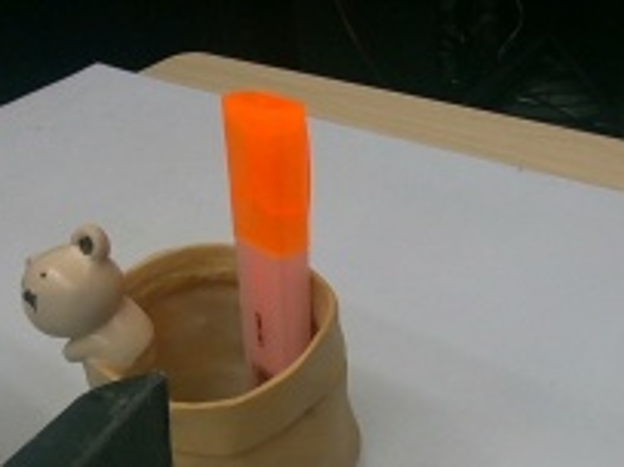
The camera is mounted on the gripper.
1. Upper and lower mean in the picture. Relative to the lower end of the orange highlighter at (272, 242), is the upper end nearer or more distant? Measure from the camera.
nearer
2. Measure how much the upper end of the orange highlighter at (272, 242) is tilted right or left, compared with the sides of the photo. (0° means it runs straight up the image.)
left by 1°
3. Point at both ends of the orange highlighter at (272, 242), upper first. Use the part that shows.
(271, 93) and (274, 382)
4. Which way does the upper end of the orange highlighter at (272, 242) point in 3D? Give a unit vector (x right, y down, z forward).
[0.03, -0.91, -0.41]
